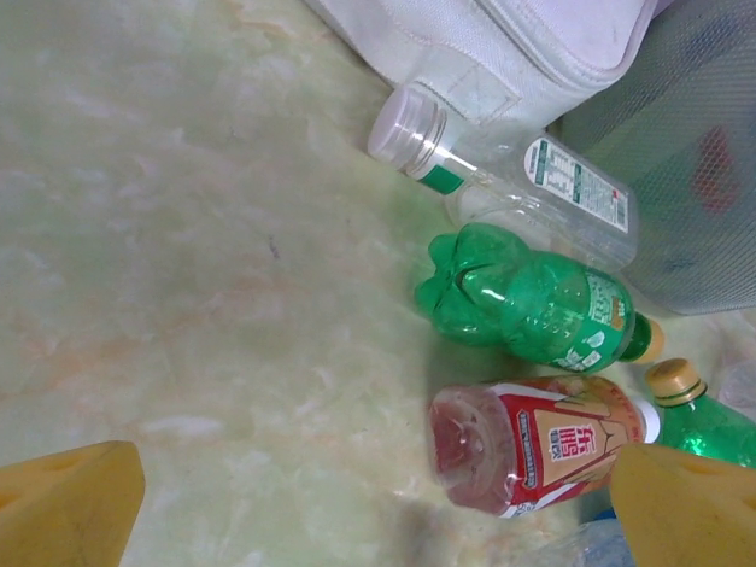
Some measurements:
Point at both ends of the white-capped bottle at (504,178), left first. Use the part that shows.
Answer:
(375,123) and (645,239)
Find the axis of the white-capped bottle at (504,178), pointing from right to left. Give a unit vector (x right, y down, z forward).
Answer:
(-0.92, -0.33, -0.21)
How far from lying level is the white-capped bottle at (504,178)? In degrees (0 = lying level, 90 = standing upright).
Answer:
11°
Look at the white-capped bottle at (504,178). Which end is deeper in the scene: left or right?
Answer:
right
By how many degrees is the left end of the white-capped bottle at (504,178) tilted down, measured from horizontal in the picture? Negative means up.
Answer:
-23
